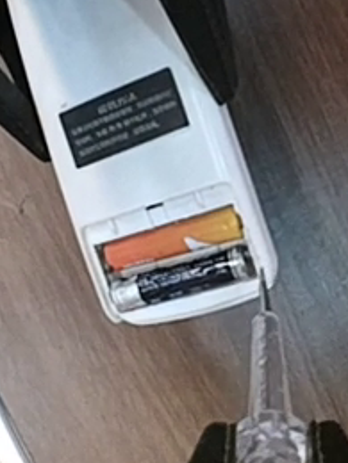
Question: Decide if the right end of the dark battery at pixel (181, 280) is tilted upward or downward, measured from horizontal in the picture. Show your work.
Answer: Ends: right (251, 260); left (112, 298)
Result: upward

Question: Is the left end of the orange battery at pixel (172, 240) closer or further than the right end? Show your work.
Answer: Ends: left (103, 259); right (240, 220)
Axis, right to left (right, down, forward): [-0.91, 0.26, 0.33]
Result: further

